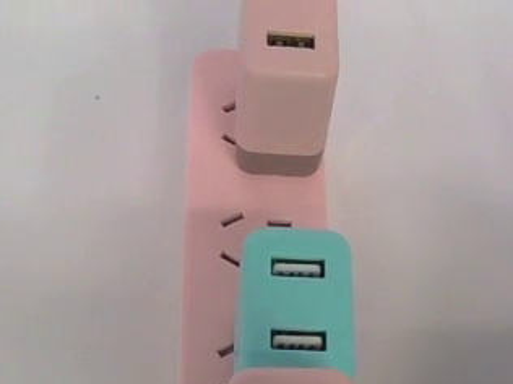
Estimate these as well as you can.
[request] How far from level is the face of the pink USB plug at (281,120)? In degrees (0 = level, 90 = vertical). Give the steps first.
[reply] Normal (right, down, forward): [-0.05, 0.74, -0.67]
Up: [0.06, -0.54, -0.84]
Result: 81°.
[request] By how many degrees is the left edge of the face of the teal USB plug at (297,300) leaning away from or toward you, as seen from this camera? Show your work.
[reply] Normal (right, down, forward): [0.02, -0.56, -0.82]
Result: 5° toward me.
